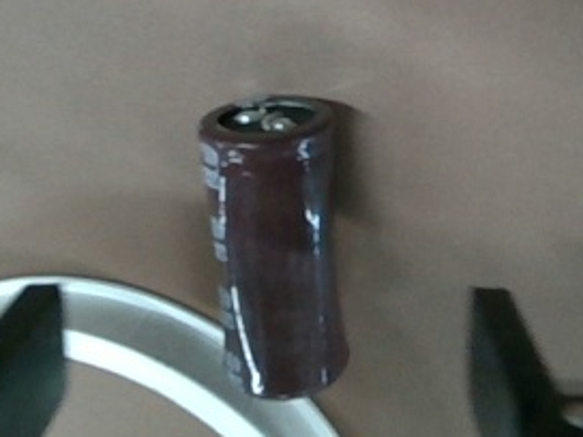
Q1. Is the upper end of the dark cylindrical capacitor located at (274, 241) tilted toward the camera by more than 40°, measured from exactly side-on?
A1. No.

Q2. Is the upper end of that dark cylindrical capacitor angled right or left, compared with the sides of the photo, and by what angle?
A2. 5° left.

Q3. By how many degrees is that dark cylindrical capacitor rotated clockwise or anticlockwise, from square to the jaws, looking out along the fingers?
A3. 3° anticlockwise.

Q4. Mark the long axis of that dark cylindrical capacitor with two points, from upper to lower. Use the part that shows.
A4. (261, 97) and (288, 397)

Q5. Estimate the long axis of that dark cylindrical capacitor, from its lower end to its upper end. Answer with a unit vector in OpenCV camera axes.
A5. (-0.08, -0.92, -0.37)

